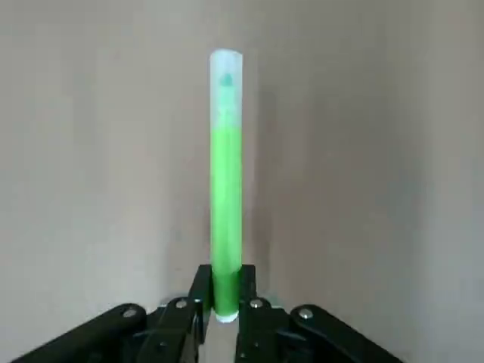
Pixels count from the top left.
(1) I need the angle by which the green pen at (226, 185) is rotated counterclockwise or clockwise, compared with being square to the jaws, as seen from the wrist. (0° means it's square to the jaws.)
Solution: CW by 1 deg
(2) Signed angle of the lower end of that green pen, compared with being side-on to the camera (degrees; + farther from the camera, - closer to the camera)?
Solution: 3
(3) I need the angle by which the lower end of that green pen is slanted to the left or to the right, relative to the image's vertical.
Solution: 0 deg
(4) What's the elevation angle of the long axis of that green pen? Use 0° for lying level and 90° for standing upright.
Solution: 3 deg
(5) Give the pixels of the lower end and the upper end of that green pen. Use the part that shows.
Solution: (226, 321) and (227, 49)
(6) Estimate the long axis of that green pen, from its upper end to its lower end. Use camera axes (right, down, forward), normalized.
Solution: x=0.00, y=1.00, z=0.03
